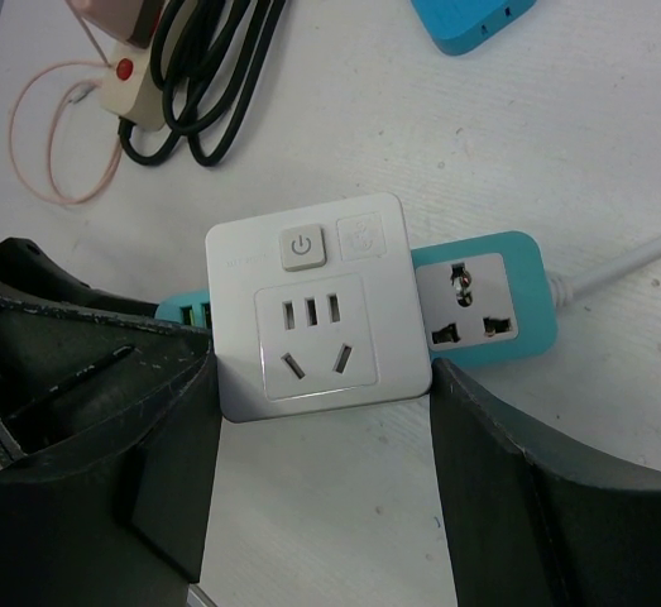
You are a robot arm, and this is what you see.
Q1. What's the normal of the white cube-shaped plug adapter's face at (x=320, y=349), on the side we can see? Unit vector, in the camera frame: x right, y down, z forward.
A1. (-0.13, -0.23, -0.96)

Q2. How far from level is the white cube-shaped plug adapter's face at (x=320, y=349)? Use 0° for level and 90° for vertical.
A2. 24 deg

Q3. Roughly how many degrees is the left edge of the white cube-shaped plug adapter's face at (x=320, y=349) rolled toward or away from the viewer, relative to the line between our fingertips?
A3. away by 7 deg

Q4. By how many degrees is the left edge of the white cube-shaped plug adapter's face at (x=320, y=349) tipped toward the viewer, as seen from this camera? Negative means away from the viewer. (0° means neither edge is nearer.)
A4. -8

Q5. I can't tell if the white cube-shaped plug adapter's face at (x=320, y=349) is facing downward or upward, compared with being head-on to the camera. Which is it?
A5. up

